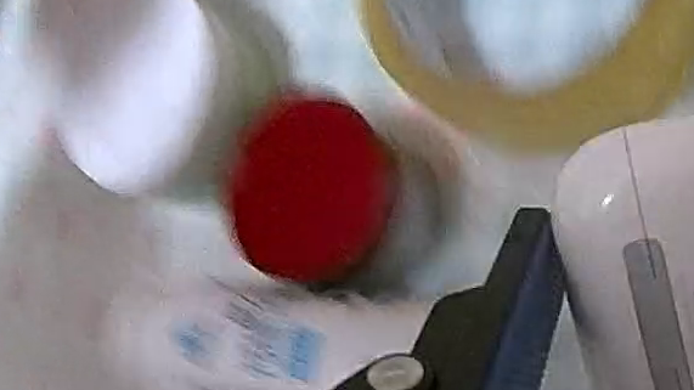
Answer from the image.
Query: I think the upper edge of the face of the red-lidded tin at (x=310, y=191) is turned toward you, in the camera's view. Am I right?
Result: Nope.
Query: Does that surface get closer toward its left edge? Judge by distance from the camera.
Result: Nope.
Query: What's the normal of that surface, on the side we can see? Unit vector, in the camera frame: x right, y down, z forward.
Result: [-0.40, -0.19, -0.90]
